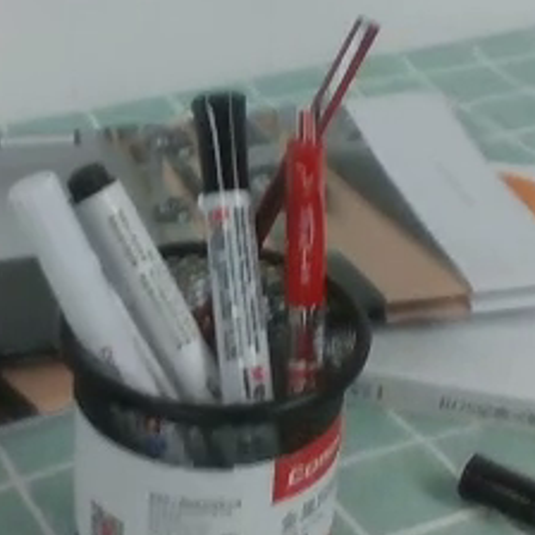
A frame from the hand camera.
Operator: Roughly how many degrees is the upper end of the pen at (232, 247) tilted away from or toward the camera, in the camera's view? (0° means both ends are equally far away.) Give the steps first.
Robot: Ends: upper (218, 93); lower (247, 401)
Axis, lower to upper (right, down, forward): (-0.10, -0.99, 0.09)
Result: 6° away
